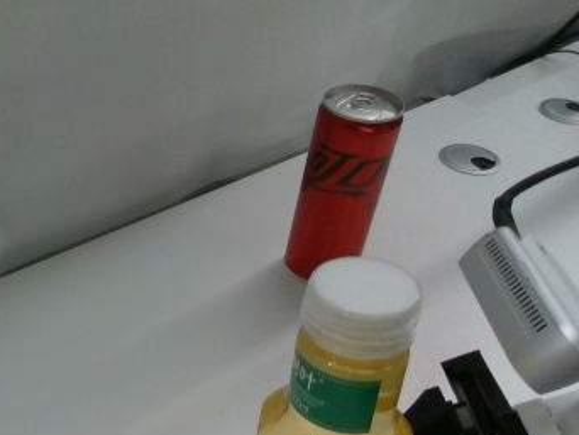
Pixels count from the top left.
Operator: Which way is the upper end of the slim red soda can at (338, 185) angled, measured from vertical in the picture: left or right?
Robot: right
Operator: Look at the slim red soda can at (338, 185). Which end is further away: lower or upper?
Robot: lower
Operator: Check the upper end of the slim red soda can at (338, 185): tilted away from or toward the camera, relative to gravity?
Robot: away
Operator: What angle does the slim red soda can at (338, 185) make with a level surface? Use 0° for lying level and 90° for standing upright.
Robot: 79°
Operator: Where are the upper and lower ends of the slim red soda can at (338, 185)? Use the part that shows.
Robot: (365, 85) and (313, 279)
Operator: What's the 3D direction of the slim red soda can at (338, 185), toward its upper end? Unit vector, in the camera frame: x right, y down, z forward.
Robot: (0.17, -0.86, -0.48)
